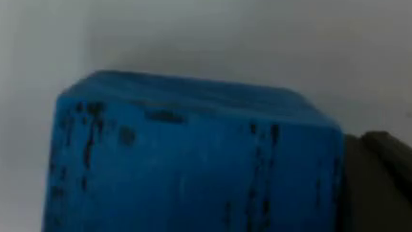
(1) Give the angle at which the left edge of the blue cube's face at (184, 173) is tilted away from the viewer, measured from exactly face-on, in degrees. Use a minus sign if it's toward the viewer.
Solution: 2
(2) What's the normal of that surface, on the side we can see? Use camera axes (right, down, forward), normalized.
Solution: (0.01, 0.06, -1.00)
